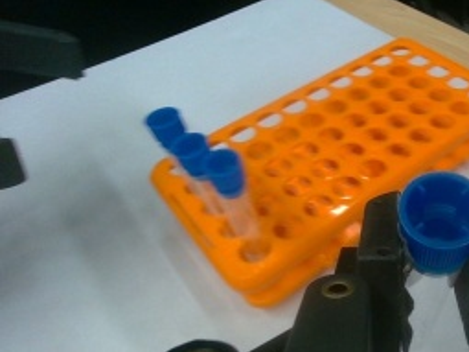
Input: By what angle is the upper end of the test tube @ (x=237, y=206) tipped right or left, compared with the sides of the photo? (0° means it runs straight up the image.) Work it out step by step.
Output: Ends: upper (x=217, y=150); lower (x=257, y=260)
Result: left by 20 degrees
